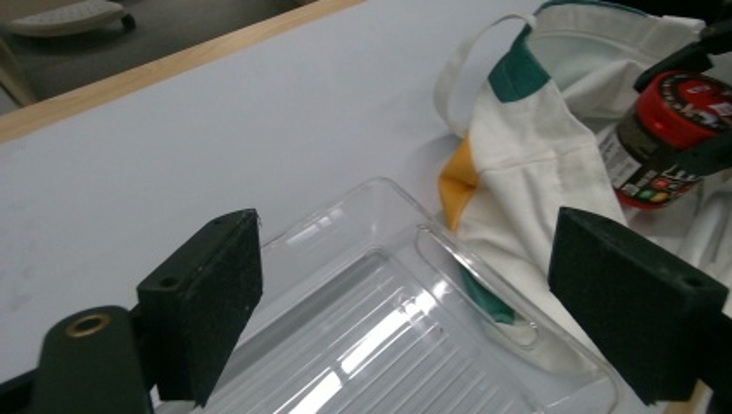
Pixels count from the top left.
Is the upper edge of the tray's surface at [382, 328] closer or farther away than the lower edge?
Farther away.
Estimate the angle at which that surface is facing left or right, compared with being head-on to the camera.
3° right.
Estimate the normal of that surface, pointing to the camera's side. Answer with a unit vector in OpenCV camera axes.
(0.01, -0.61, -0.79)
